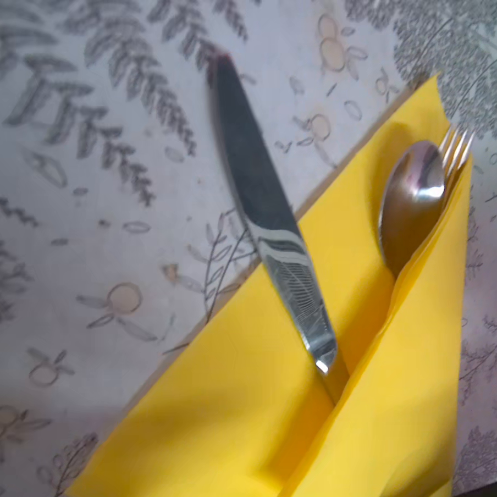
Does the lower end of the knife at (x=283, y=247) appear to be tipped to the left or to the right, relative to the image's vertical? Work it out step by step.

Ends: lower (x=344, y=398); upper (x=207, y=60)
Result: right

